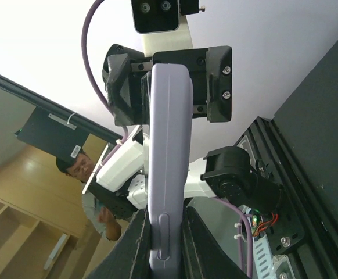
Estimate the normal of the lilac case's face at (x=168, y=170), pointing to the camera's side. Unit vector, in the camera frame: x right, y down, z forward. x=0.07, y=0.10, z=-0.99
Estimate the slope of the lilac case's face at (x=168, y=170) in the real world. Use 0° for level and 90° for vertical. 89 degrees
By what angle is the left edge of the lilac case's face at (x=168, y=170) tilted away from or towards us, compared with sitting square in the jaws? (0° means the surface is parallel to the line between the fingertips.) towards by 3 degrees
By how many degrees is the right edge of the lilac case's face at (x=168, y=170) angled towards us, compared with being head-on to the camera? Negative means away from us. -4
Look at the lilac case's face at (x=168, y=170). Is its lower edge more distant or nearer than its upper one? more distant
